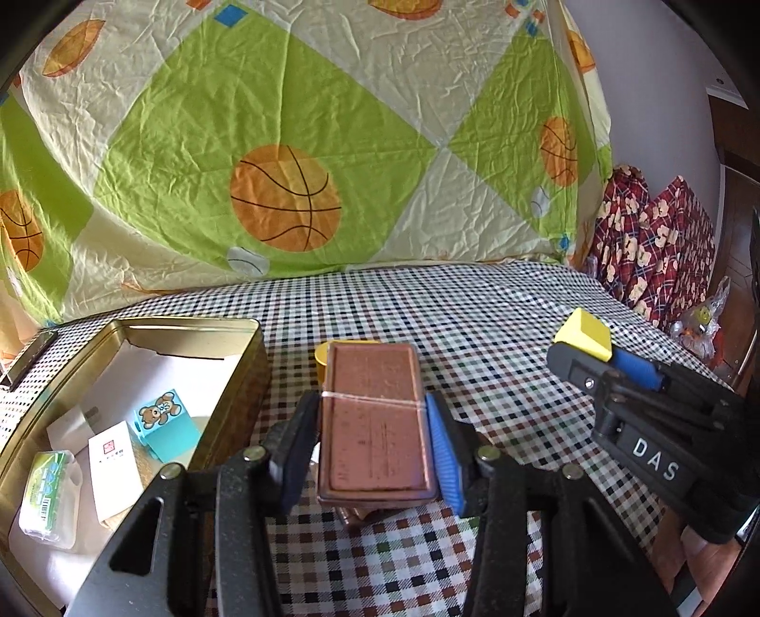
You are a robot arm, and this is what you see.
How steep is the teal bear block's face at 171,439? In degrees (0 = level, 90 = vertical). 86 degrees.
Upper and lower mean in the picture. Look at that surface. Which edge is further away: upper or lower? The lower edge.
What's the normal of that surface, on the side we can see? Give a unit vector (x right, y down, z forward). [0.80, 0.23, -0.56]
